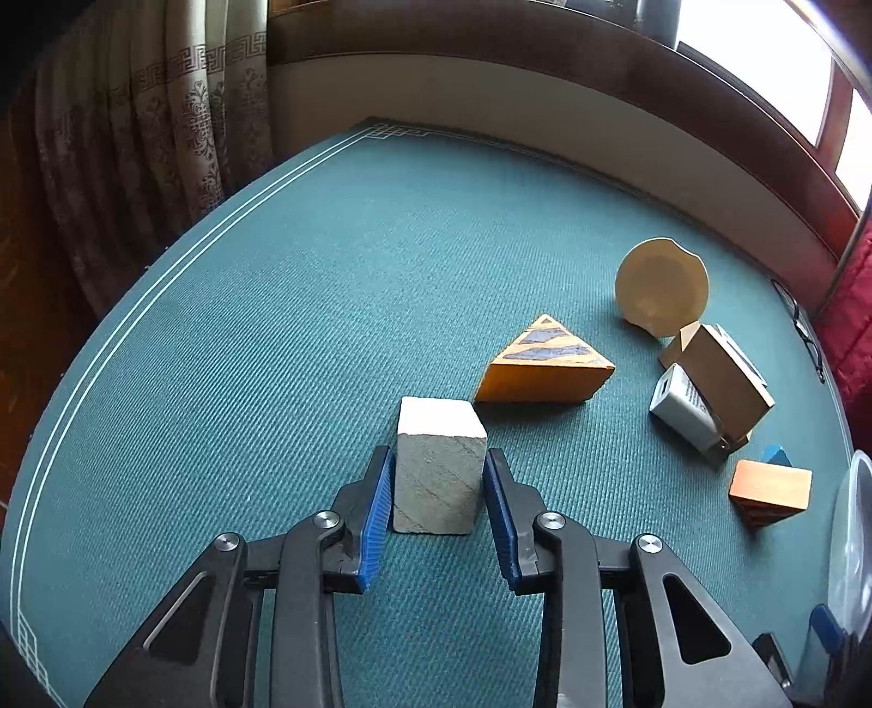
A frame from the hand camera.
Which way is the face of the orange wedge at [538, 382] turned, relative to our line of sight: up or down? Down
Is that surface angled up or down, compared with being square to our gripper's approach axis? Down
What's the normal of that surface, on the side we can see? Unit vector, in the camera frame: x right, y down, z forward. (0.03, 0.78, -0.62)
